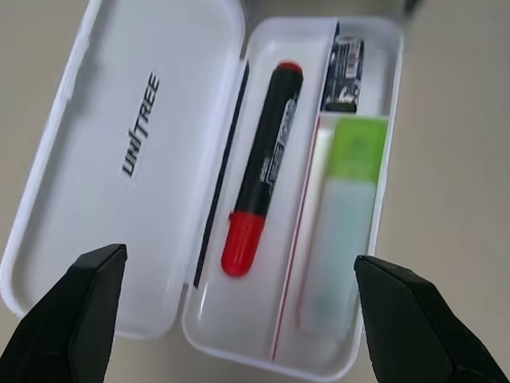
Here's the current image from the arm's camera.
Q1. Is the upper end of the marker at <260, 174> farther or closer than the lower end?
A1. Farther

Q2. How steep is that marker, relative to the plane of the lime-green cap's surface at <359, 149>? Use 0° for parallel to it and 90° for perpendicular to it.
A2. 0 deg

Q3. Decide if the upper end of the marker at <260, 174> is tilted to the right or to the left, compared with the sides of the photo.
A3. Right

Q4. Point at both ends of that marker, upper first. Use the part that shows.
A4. <290, 61> and <233, 277>

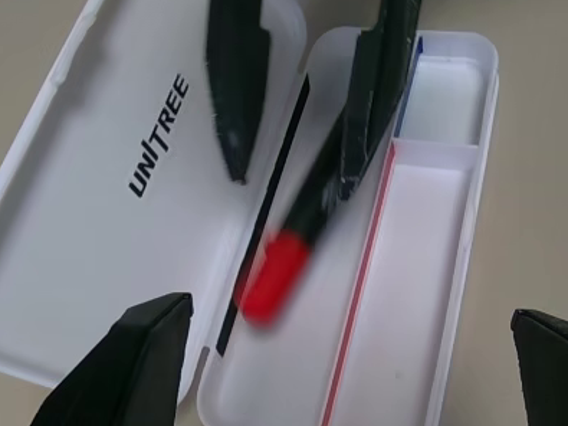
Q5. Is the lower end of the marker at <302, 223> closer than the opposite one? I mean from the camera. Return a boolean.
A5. True

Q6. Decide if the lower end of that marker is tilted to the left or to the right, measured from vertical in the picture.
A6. Left

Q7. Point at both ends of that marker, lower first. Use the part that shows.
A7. <256, 324> and <351, 117>

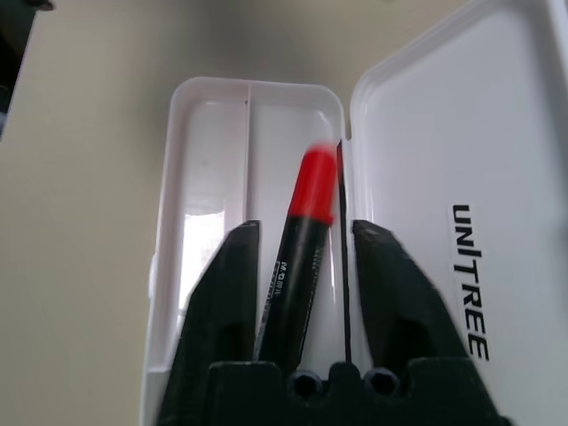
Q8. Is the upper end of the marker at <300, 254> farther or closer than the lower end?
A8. Farther

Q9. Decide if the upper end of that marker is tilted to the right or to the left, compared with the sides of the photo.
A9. Right

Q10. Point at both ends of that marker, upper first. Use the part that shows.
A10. <325, 143> and <273, 371>

